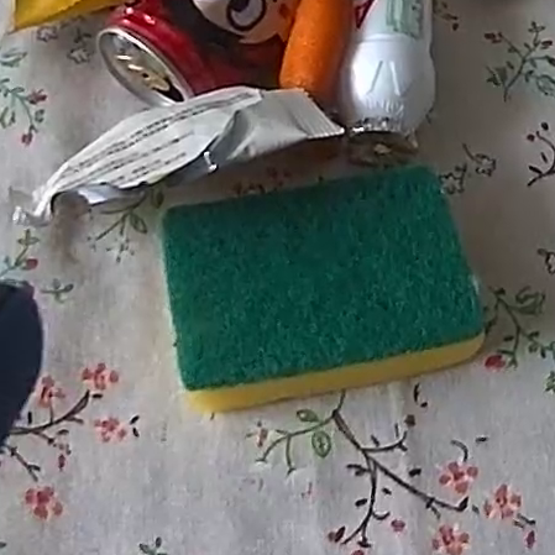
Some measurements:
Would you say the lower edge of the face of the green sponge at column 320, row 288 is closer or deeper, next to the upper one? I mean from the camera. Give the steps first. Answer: Normal (right, down, forward): x=-0.06, y=-0.40, z=-0.91
Result: Closer
